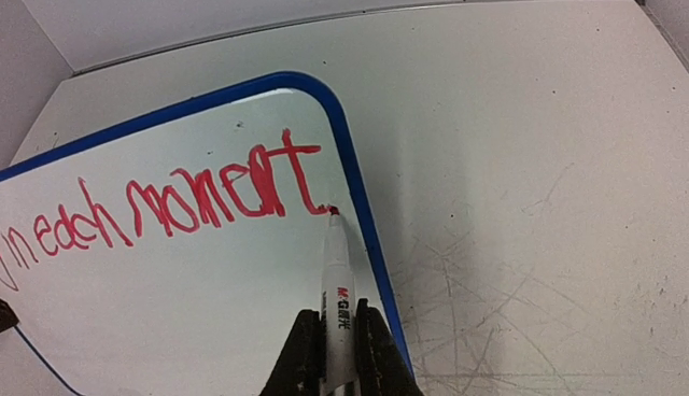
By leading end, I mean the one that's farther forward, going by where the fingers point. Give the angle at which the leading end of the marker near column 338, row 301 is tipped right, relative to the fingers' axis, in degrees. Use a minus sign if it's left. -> -1
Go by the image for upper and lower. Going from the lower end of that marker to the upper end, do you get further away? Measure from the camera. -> Yes
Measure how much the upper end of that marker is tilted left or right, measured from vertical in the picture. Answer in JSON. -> {"direction": "left", "degrees": 2}
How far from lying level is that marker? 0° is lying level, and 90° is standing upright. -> 34°
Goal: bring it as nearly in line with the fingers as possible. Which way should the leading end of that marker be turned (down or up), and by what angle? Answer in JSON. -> {"turn": "up", "degrees": 11}
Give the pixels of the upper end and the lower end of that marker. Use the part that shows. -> column 335, row 207 and column 341, row 395
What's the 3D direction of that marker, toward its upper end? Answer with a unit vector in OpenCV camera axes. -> x=-0.03, y=-0.41, z=0.91
